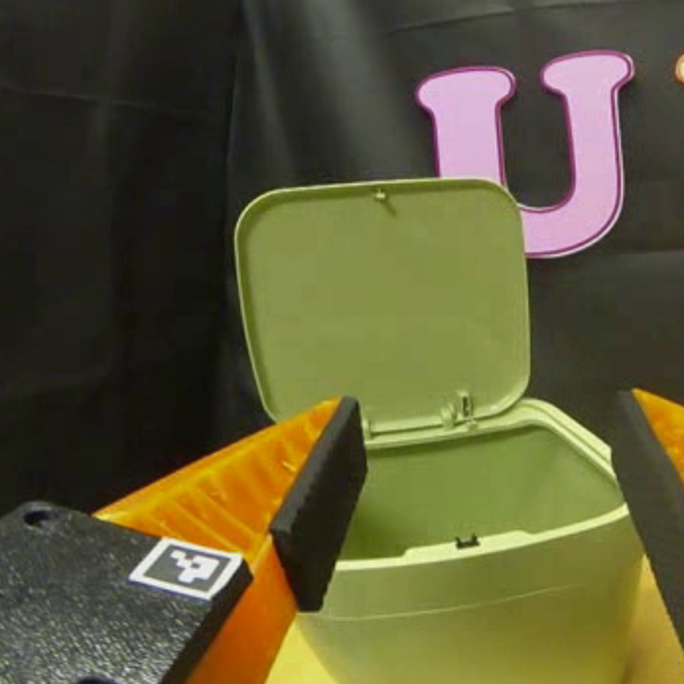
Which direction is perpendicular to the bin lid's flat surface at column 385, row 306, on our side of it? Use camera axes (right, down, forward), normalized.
[0.05, 0.40, -0.92]
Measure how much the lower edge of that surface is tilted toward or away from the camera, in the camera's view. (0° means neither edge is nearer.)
20 degrees away from the camera
